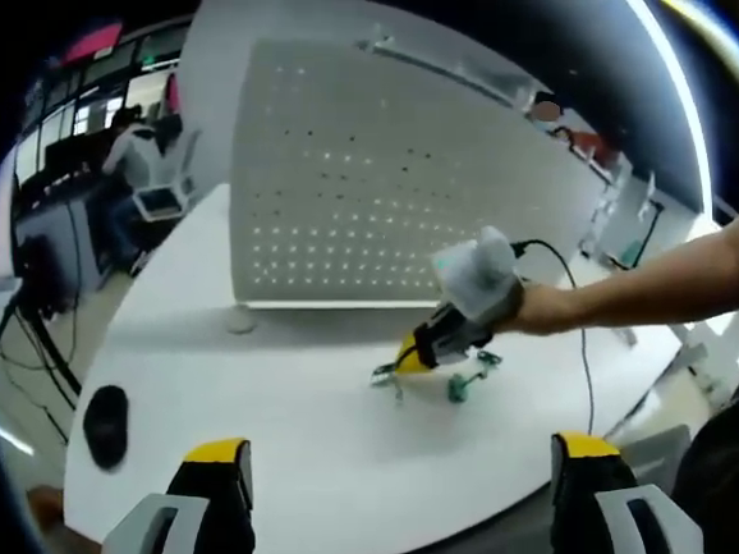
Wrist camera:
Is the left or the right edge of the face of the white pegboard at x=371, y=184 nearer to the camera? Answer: left
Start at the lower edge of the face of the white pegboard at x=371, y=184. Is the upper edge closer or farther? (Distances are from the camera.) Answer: closer
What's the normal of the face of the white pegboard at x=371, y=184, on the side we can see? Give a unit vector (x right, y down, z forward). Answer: (0.26, 0.54, -0.80)
